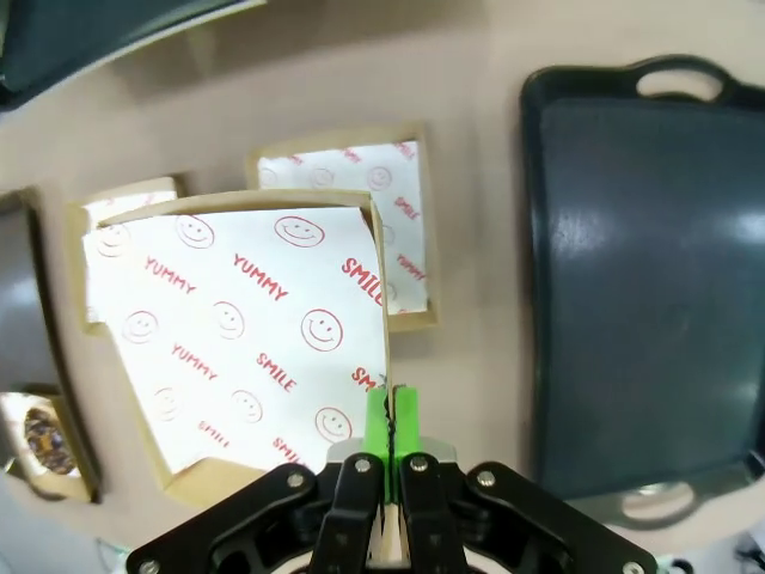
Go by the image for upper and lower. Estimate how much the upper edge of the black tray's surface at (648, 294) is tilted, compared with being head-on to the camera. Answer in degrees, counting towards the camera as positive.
14

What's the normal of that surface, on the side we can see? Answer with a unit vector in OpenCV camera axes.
(-0.12, 0.20, -0.97)

